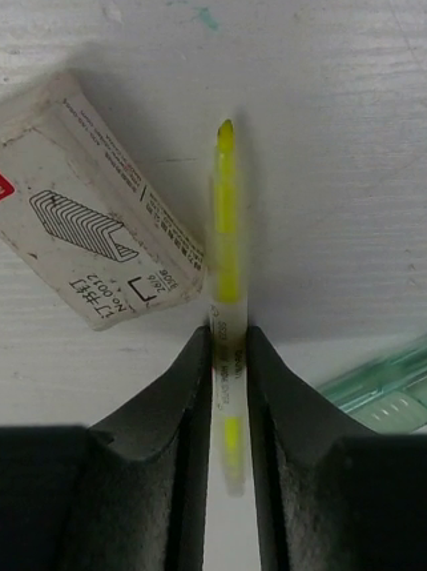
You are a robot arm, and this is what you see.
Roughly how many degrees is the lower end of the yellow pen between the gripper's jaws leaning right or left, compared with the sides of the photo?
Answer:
right by 1°
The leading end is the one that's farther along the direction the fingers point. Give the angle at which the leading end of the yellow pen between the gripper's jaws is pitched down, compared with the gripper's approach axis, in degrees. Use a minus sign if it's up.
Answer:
-75
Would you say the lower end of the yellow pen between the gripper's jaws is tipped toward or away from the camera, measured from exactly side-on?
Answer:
away
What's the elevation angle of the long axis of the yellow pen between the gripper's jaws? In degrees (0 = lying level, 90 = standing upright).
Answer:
4°
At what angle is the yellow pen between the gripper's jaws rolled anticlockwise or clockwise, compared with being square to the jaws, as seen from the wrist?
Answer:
anticlockwise by 1°
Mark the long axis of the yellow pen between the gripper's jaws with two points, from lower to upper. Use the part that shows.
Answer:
(233, 494) and (223, 120)
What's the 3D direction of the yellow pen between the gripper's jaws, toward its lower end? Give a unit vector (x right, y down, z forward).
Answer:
x=0.04, y=0.79, z=0.61
